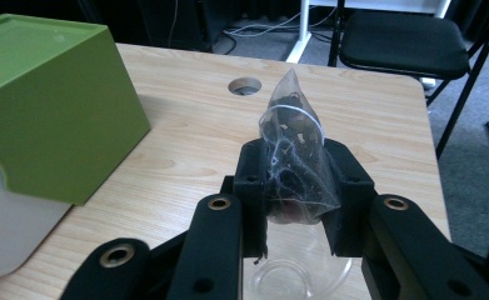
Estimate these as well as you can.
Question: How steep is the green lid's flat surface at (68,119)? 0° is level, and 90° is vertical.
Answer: 89 degrees

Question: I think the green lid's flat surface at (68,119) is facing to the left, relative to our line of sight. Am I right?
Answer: no

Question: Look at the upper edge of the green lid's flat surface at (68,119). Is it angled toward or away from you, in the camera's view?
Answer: toward me

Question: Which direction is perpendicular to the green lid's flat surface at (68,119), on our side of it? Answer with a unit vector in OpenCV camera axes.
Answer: [0.94, 0.19, -0.30]

